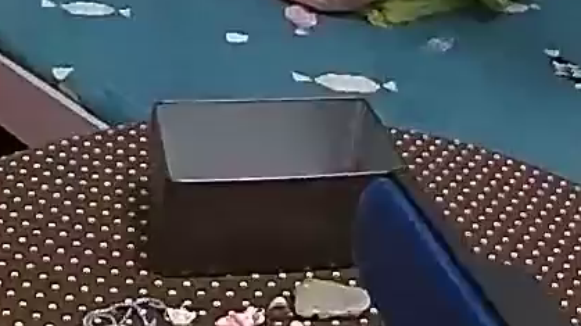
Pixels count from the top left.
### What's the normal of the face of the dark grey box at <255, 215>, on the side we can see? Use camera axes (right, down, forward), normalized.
x=0.24, y=0.51, z=-0.83

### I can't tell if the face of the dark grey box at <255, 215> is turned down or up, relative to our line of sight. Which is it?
Down.

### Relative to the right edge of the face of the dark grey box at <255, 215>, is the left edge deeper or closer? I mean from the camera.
Closer.

